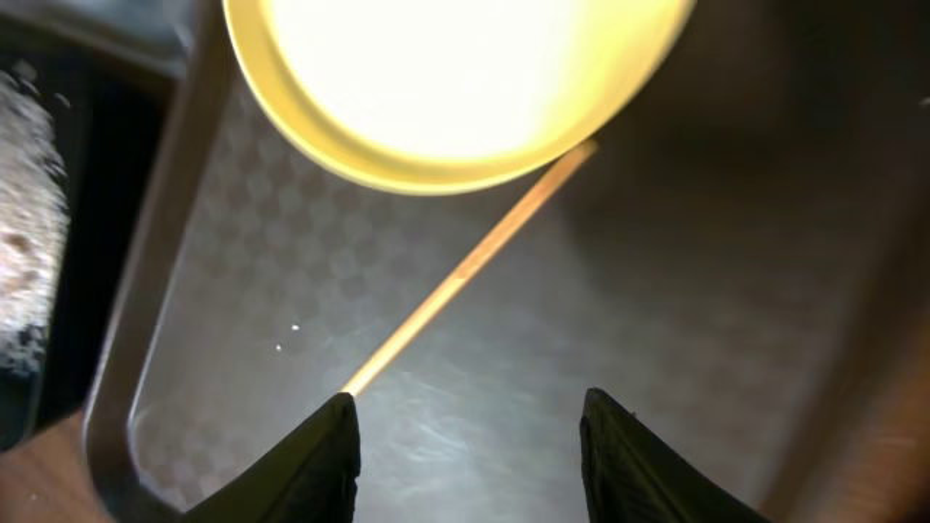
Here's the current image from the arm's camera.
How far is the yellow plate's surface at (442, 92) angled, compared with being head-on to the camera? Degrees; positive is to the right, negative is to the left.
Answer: -15
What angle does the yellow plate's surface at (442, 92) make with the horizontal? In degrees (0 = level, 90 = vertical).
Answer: 3°
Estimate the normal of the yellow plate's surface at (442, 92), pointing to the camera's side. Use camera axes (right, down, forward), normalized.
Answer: [-0.20, 0.01, -0.98]
